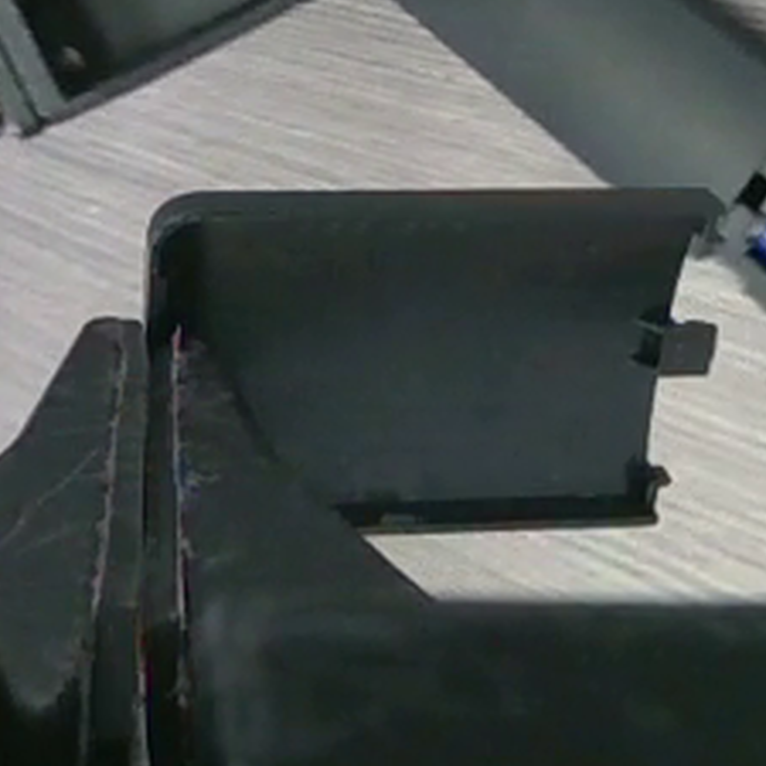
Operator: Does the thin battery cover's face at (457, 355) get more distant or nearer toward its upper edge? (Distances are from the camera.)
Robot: nearer
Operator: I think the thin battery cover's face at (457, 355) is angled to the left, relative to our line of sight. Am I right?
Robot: nope
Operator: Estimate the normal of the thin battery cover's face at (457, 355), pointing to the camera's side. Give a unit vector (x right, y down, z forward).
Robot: x=0.17, y=0.50, z=-0.85
